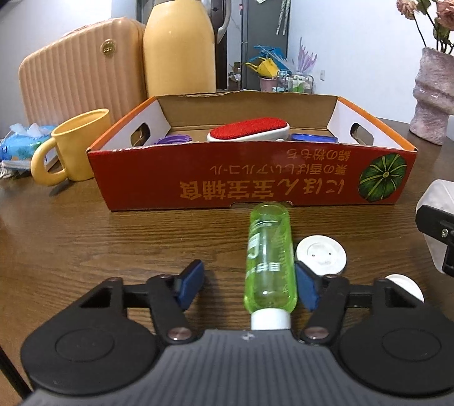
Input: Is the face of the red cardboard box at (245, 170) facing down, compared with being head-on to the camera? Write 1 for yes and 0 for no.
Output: 1
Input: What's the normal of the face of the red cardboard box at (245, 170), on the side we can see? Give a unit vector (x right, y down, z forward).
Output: x=-0.01, y=0.65, z=-0.76
